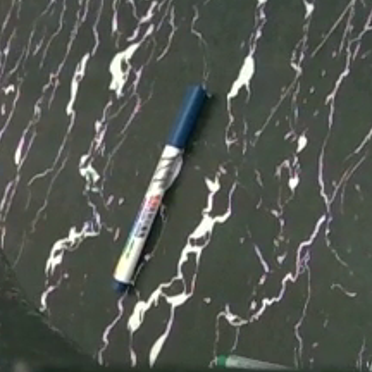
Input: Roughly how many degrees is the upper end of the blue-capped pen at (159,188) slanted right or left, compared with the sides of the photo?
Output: 22° right
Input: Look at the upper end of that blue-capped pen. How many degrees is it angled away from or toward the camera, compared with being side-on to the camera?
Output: 1° away from the camera
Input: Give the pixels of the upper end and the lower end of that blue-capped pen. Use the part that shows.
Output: (201,85) and (117,289)
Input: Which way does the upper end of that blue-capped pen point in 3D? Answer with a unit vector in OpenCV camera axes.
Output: [0.37, -0.93, 0.03]
